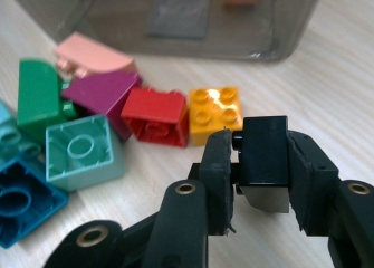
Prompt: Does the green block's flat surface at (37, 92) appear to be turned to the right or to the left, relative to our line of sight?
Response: left

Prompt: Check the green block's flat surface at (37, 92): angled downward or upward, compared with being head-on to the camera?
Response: up

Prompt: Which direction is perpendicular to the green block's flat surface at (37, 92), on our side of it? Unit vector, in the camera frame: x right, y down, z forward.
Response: (-0.09, -0.48, -0.87)

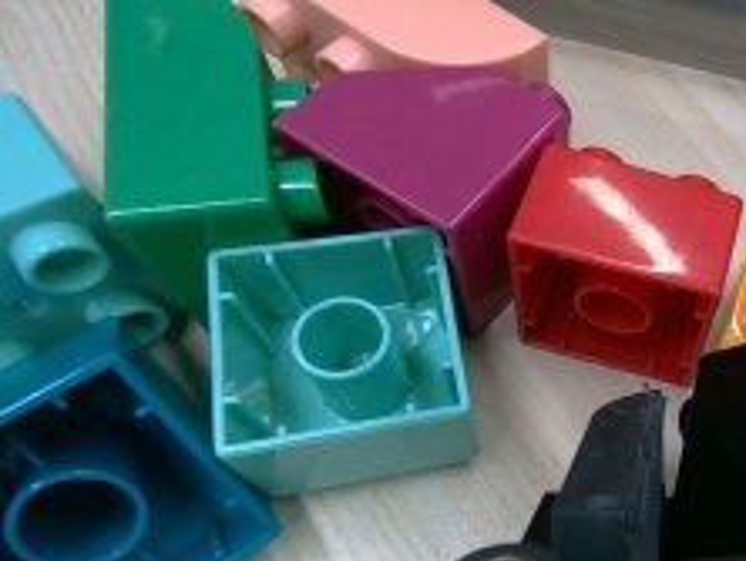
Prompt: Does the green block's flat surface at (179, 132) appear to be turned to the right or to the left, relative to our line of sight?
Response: left

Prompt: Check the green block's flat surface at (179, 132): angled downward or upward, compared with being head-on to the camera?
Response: up

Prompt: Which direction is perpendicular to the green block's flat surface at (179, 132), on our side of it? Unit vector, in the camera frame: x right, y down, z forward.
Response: (-0.17, -0.53, -0.83)

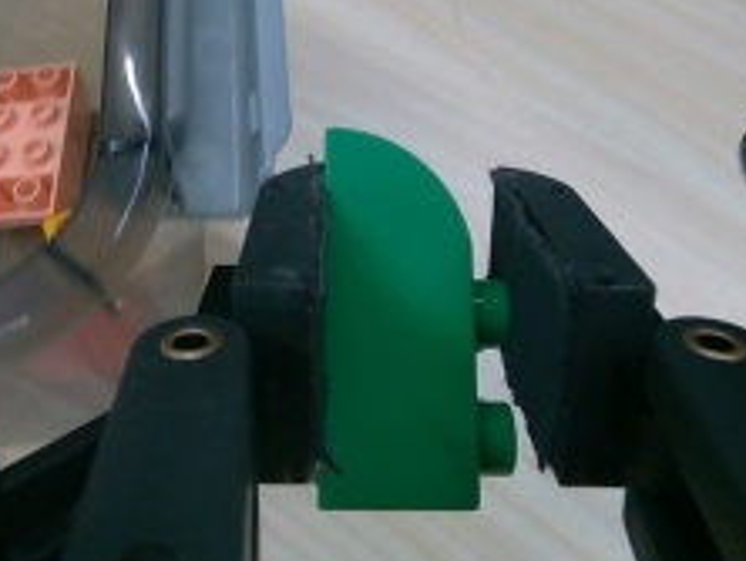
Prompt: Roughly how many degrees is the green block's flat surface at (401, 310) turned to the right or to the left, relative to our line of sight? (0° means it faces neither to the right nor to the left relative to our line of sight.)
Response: right by 2°

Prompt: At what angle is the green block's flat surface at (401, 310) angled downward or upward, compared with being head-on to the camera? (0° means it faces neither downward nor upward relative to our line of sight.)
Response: up by 12°

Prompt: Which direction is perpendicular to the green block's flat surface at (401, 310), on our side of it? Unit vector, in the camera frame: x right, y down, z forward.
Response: (0.00, -0.24, -0.97)

